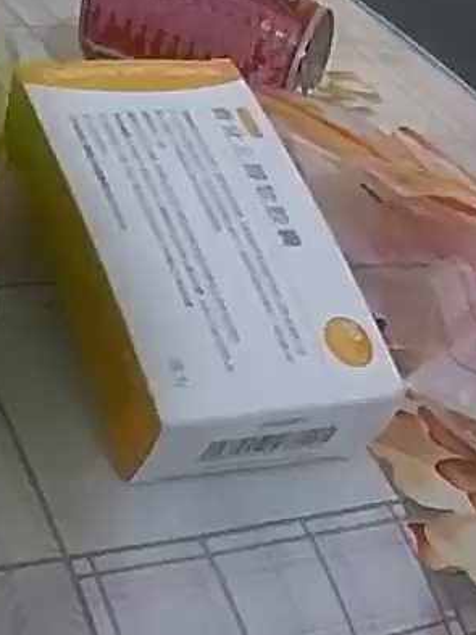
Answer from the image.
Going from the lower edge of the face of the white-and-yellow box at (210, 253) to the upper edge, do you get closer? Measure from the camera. No.
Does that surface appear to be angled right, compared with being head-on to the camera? Yes.
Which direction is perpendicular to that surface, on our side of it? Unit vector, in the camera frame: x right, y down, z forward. (0.37, -0.56, -0.74)
